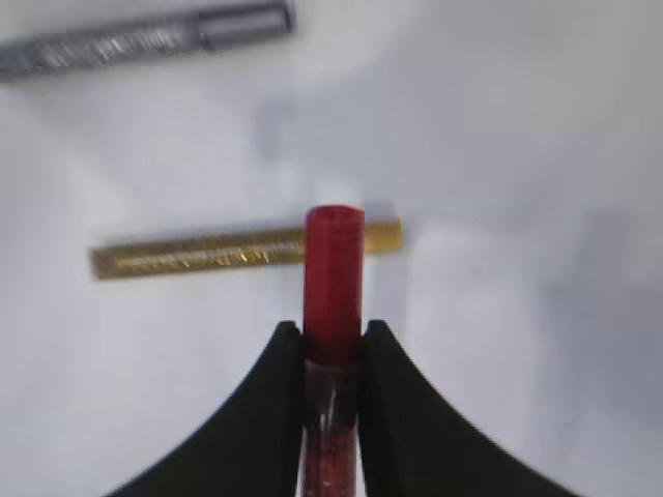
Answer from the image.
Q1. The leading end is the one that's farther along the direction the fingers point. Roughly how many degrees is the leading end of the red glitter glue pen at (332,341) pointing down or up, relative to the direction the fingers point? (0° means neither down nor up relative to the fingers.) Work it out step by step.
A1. Ends: upper (335,206); lower (329,496)
Axis, lower to upper (right, down, forward): (0.02, -0.98, -0.19)
Fingers: (-0.02, -0.45, 0.89)
Result: Up by 75 deg

